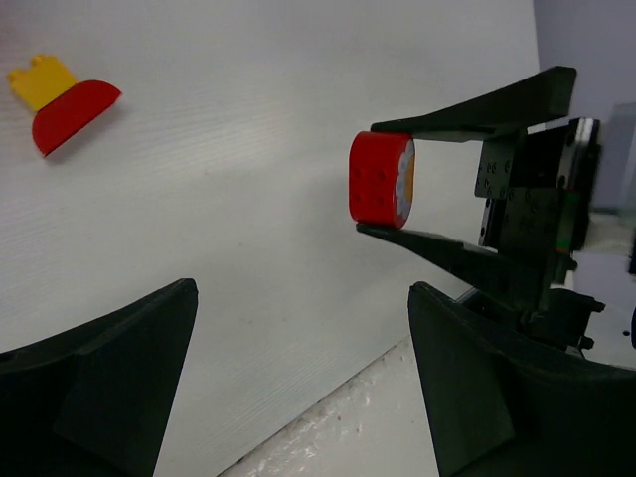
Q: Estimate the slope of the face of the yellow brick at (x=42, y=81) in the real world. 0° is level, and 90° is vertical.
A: 1 degree
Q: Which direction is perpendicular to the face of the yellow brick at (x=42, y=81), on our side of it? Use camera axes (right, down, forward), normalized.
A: (0.57, 0.08, -0.82)
